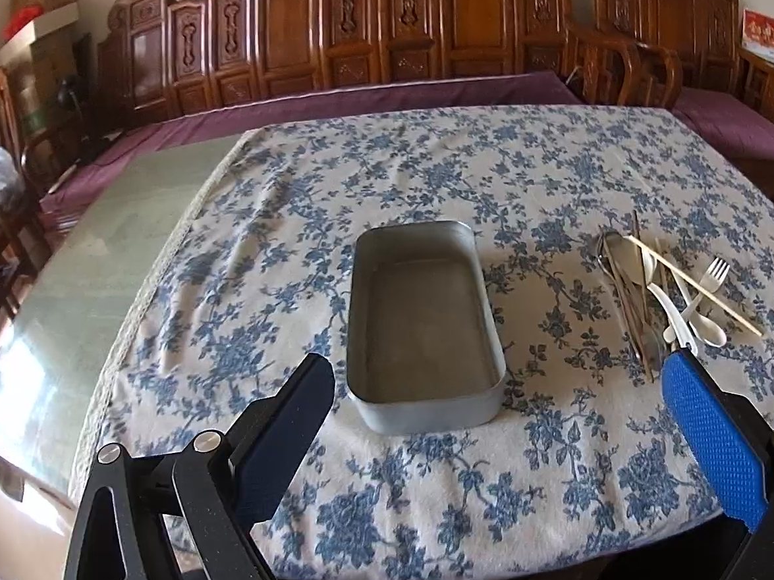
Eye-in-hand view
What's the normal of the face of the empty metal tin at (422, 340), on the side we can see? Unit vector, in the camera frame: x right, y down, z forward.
[-0.17, -0.68, -0.72]
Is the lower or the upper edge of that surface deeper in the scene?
the upper edge
